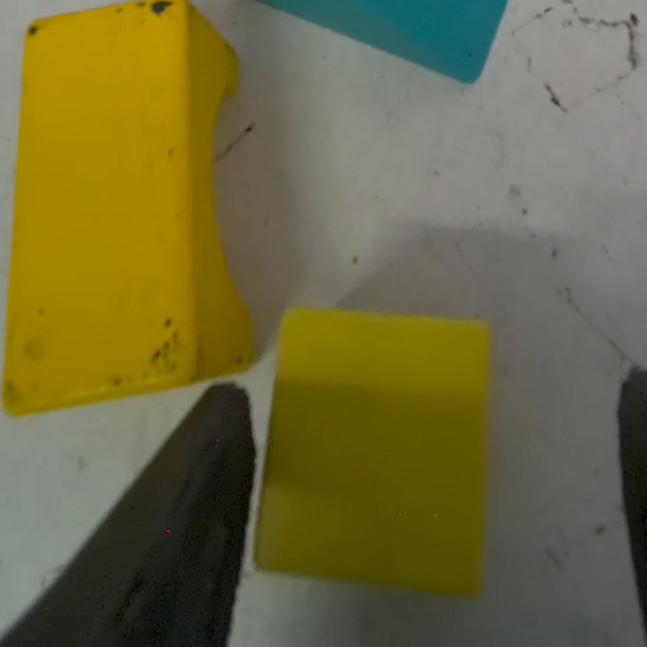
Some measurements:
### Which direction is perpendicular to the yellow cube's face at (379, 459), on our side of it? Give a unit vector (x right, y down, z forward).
x=-0.24, y=0.05, z=-0.97

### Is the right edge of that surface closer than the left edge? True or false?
True

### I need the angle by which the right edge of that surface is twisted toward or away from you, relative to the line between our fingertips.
6 deg toward

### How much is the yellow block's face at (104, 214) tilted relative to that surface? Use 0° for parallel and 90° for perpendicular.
3 deg

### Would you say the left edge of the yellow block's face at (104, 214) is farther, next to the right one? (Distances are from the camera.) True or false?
True

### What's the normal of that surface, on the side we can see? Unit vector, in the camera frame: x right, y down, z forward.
x=-0.19, y=0.03, z=-0.98

